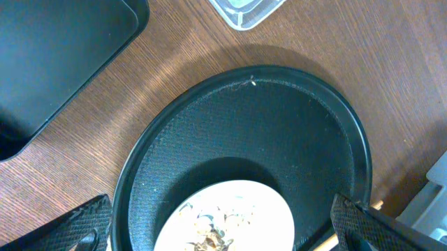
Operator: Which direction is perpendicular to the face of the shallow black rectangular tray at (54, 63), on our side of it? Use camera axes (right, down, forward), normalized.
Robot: [0.31, 0.17, -0.94]
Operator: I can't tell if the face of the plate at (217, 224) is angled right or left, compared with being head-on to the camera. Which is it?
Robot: right
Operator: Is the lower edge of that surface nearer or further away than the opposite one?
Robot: further away
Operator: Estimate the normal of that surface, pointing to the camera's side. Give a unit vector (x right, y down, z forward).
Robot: [0.32, 0.10, -0.94]
